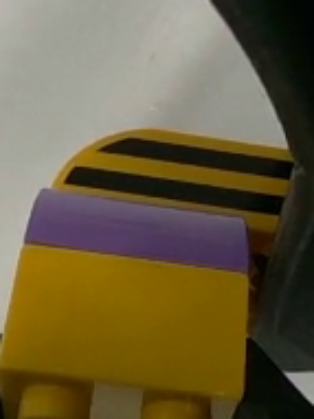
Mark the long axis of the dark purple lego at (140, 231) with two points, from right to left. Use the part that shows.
(251, 245) and (28, 216)
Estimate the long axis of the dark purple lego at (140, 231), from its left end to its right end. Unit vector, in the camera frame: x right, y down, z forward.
x=0.99, y=0.13, z=-0.03
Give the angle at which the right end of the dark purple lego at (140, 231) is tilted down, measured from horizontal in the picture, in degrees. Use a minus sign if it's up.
7
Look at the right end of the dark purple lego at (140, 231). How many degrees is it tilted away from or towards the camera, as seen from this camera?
towards by 3°
